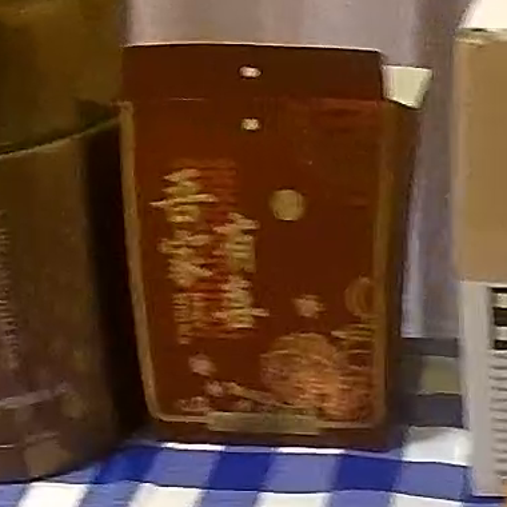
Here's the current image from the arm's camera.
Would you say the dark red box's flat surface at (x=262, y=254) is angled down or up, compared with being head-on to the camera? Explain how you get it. Normal (right, down, forward): x=-0.26, y=0.37, z=-0.89
Result: down
